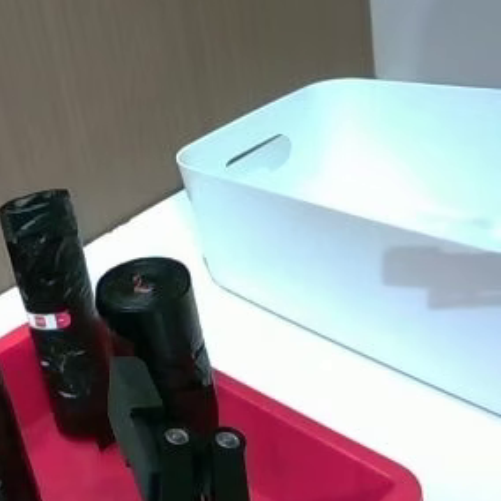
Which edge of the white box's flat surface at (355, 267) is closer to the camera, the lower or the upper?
Upper

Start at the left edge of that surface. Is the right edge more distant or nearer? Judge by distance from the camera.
Nearer

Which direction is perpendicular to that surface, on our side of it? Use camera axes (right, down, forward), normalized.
(-0.65, 0.52, -0.55)

